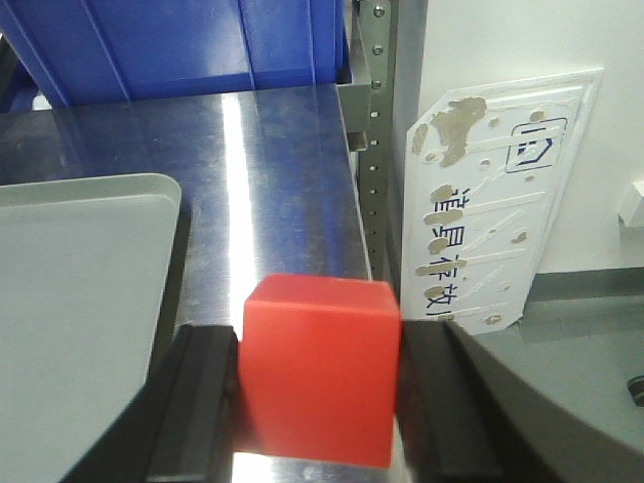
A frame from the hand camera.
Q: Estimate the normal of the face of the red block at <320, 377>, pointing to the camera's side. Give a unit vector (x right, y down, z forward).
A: x=-0.05, y=0.16, z=-0.99
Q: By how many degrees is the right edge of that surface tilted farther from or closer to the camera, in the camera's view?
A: Closer by 3°
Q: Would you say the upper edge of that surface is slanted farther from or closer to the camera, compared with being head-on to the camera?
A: Closer
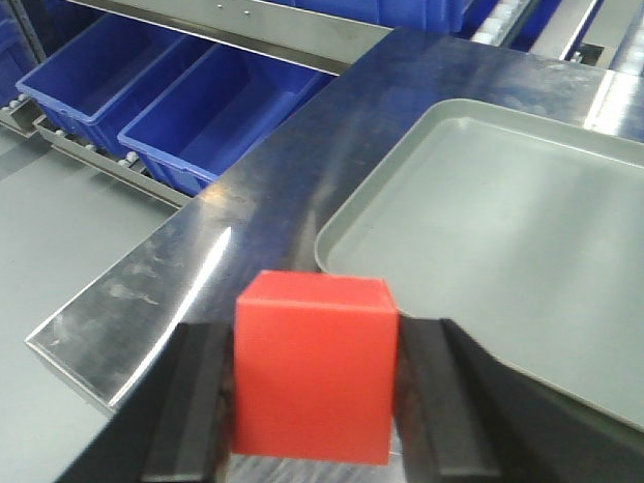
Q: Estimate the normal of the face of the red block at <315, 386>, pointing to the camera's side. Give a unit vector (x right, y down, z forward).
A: x=0.07, y=0.36, z=-0.93
